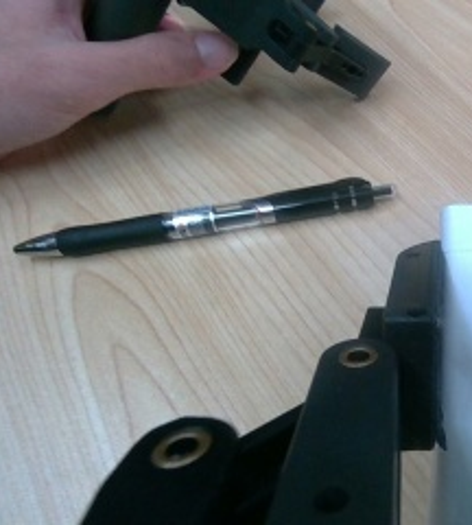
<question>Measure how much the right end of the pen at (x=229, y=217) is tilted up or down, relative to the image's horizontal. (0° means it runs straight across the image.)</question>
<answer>9° up.</answer>
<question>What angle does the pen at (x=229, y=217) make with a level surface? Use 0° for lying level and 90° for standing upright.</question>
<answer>1°.</answer>
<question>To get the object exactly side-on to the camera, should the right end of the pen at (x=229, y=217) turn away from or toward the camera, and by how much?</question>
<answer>Turn it 9° away from the camera.</answer>
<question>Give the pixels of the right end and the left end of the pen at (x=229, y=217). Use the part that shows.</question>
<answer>(x=392, y=189) and (x=14, y=252)</answer>
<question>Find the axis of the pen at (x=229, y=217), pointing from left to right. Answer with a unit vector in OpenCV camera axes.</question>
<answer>(0.97, -0.20, -0.15)</answer>
